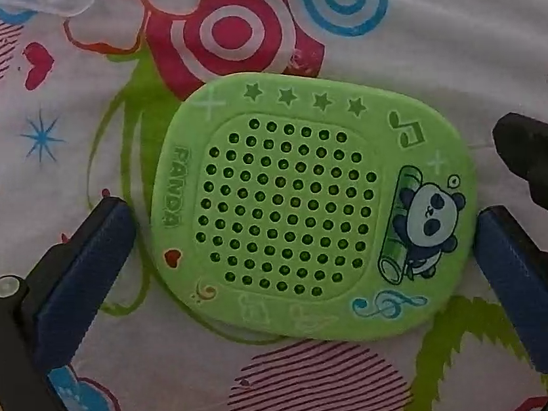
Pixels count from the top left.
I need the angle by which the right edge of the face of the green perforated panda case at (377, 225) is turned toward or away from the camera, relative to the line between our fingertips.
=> Toward the camera by 1°
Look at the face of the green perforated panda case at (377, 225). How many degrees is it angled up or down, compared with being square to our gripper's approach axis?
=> Up by 28°
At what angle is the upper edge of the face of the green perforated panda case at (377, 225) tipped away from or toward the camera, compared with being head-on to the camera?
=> Toward the camera by 7°
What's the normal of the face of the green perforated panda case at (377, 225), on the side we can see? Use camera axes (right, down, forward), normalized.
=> [-0.07, 0.08, -0.99]
